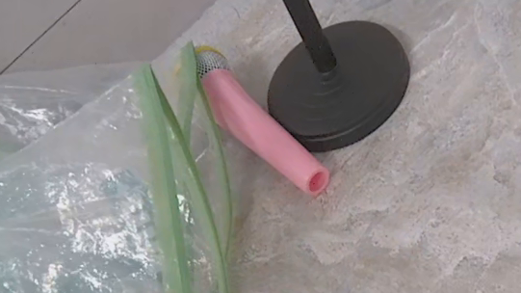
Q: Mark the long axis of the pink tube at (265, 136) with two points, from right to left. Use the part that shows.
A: (323, 190) and (202, 78)
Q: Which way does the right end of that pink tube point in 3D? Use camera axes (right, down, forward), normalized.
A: x=0.56, y=0.49, z=-0.67
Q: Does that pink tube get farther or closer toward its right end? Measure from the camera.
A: Closer
